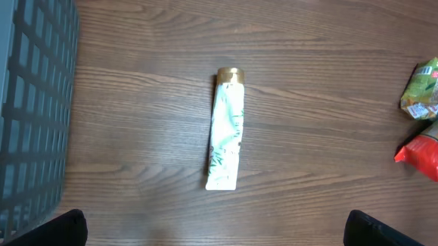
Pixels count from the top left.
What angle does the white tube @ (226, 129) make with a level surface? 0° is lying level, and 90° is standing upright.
2°
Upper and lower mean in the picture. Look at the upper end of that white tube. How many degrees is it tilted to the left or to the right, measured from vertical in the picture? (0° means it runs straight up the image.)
4° to the right
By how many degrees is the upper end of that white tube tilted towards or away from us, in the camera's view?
5° away from us
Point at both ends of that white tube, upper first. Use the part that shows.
(231, 67) and (221, 190)
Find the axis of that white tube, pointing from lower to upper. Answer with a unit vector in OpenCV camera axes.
(0.08, -0.99, 0.11)
